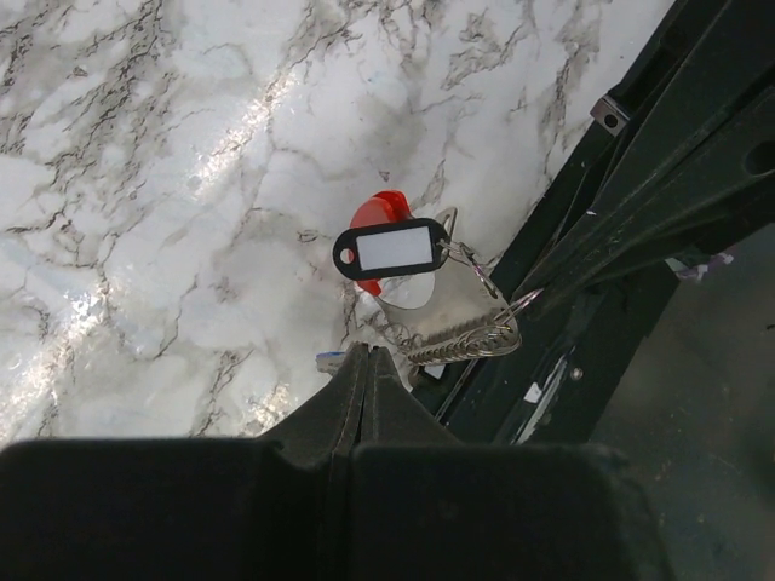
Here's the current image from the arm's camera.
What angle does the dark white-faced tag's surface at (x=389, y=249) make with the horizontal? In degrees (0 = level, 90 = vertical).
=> 38 degrees
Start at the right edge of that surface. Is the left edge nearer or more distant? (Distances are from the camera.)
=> more distant
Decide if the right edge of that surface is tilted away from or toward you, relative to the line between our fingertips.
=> toward me
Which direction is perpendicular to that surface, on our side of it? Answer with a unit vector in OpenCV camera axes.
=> [-0.26, 0.17, -0.95]
